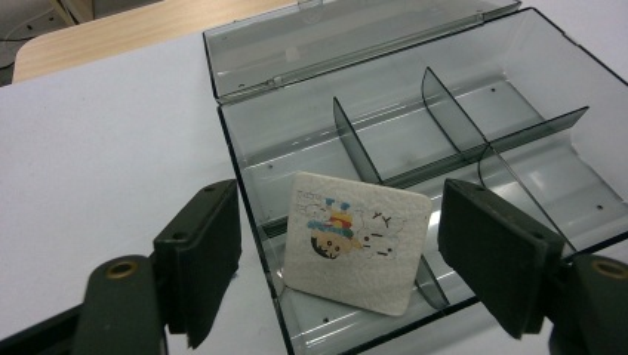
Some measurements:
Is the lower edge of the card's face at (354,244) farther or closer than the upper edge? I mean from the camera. Farther.
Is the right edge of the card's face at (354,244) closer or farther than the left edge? Closer.
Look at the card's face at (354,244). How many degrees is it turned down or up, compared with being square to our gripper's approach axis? Up by 4 degrees.
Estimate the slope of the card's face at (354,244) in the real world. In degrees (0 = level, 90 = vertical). 44 degrees.
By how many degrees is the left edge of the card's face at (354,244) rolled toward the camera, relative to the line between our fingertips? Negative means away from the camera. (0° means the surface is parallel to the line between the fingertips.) -17
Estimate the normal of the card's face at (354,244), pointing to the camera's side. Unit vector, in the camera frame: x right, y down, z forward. [-0.29, 0.23, -0.93]
